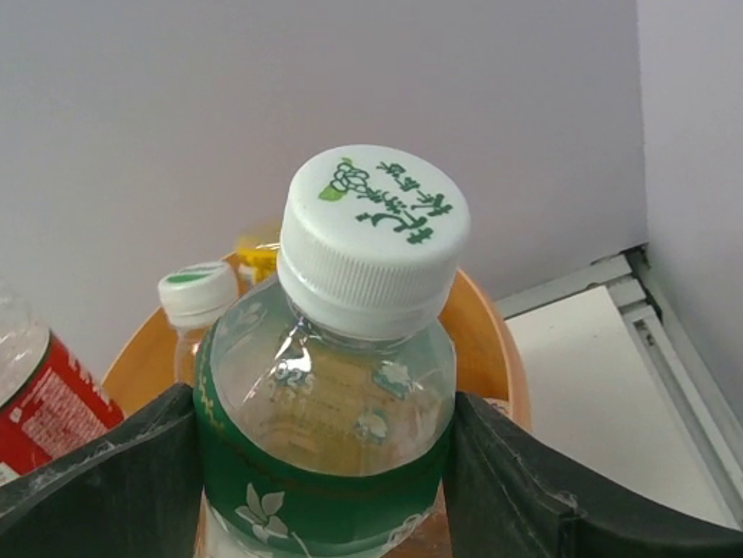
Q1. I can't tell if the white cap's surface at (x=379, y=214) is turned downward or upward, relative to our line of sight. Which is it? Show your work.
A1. Normal (right, down, forward): (0.16, -0.67, -0.73)
Result: upward

